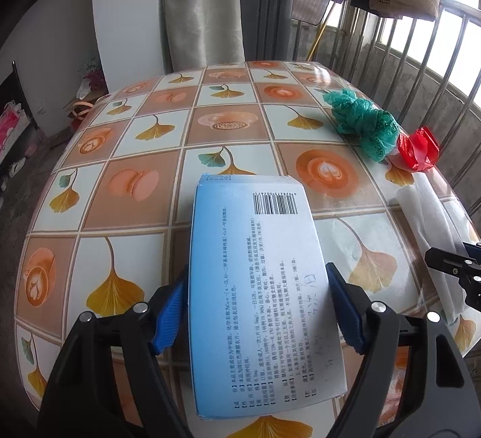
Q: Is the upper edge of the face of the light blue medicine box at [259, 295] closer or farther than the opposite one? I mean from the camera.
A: farther
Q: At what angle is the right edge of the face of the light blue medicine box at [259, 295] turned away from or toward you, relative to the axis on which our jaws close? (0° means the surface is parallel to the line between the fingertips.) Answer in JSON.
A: {"direction": "away", "degrees": 6}
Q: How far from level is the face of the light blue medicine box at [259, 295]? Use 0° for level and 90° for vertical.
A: 3 deg
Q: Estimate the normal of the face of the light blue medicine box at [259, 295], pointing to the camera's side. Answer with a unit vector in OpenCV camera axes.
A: x=0.04, y=-0.57, z=-0.82
